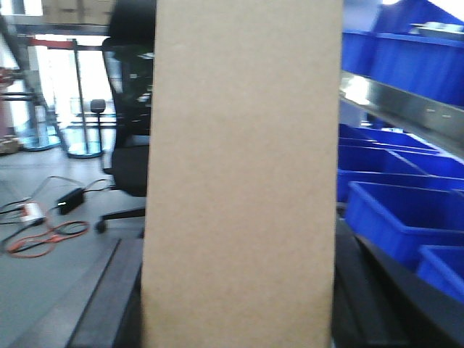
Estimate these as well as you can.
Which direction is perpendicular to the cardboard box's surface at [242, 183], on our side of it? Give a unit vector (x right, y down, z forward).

x=0.03, y=0.00, z=-1.00

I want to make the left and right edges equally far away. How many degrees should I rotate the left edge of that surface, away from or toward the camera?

Turn it away from the camera by 4 deg

